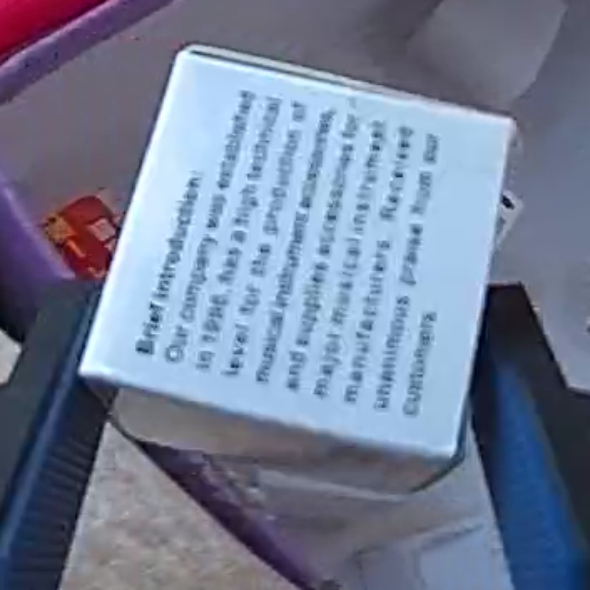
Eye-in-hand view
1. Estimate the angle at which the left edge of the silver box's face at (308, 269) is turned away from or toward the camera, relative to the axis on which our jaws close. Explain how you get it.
Normal (right, down, forward): (0.07, -0.28, -0.96)
Line between the fingertips: (1.00, 0.00, 0.02)
Result: toward the camera by 3 deg
